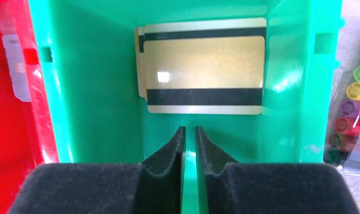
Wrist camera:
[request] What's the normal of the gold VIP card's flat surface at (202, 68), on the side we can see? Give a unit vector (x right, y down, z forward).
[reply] [-0.23, 0.18, -0.96]
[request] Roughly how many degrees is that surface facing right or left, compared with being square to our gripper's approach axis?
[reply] 12° left
